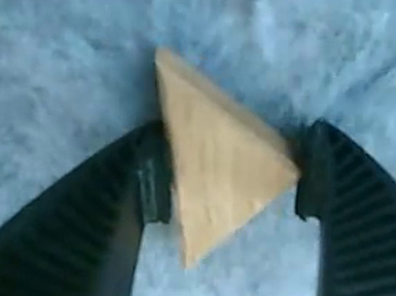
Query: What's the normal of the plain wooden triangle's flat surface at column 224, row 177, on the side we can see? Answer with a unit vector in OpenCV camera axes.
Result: [-0.12, 0.53, -0.84]
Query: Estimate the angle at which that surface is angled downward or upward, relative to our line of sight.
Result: 35° down
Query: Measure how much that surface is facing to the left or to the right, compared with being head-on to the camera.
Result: 6° left
